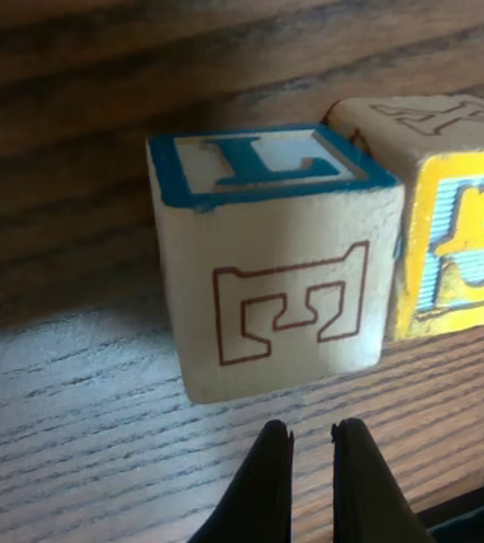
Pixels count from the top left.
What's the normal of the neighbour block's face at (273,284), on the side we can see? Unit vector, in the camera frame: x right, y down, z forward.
[0.20, 0.48, -0.85]

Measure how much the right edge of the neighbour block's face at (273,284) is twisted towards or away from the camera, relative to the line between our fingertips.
18 deg away from the camera

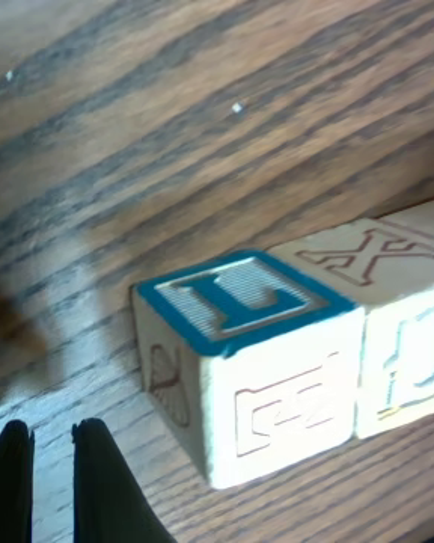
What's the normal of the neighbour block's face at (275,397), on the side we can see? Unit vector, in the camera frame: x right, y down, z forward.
[0.53, 0.35, -0.77]

